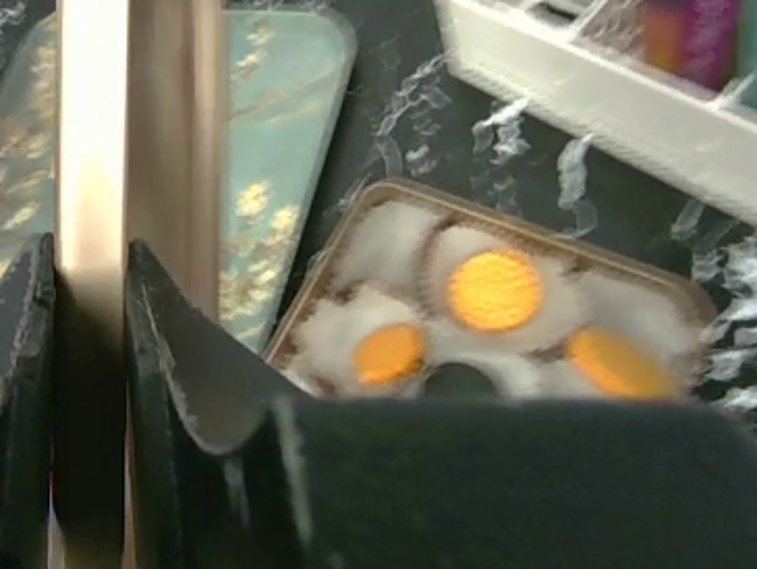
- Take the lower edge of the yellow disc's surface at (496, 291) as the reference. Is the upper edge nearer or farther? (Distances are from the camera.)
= farther
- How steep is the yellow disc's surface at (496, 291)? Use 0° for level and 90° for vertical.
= 1 degree
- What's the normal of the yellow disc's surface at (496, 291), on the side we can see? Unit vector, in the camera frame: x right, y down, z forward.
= [-0.17, -0.33, -0.93]
